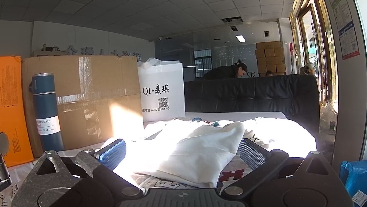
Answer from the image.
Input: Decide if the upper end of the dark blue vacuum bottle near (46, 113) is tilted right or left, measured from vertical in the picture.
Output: left
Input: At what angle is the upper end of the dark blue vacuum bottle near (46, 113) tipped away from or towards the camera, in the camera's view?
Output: towards by 6°
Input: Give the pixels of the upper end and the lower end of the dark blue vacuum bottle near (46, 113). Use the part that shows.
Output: (41, 73) and (55, 152)
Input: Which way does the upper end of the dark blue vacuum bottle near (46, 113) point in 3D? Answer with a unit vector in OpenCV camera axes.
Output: x=-0.09, y=-0.98, z=-0.15
